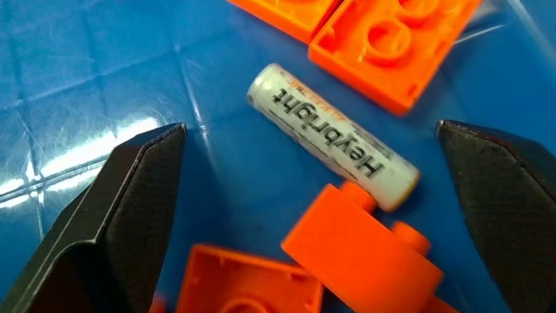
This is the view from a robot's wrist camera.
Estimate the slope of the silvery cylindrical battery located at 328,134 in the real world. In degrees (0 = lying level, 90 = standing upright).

1°

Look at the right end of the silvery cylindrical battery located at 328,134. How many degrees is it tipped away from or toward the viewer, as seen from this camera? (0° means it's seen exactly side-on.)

Toward by 3°

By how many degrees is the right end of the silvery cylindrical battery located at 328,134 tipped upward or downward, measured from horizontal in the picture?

Down by 36°

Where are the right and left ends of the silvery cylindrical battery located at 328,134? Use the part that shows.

409,193 and 254,80

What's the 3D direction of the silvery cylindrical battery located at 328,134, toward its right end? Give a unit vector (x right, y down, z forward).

[0.78, 0.61, -0.12]

